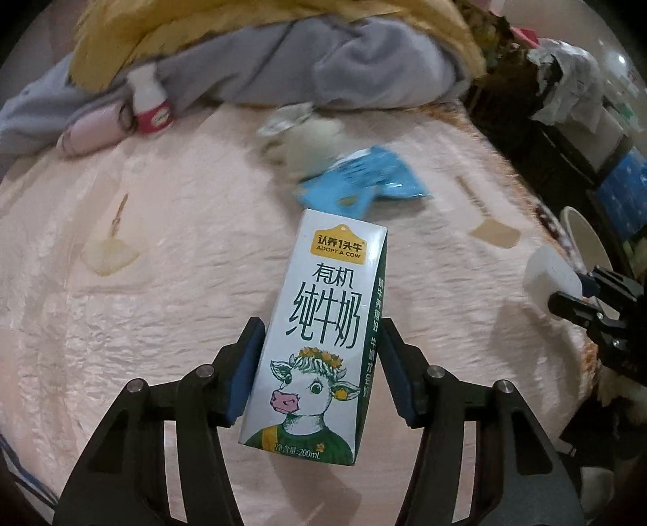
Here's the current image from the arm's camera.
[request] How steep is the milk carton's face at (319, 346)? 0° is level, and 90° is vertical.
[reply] 1°
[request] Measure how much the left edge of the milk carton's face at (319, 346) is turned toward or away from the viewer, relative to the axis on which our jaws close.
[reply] toward the viewer by 3°
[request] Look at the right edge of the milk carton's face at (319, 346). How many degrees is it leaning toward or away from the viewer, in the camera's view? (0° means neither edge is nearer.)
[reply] away from the viewer by 4°
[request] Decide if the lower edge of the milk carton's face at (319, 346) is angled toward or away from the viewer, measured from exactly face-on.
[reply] toward the viewer
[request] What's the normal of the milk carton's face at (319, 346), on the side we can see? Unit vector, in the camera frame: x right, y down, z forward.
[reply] (0.07, -0.49, -0.87)
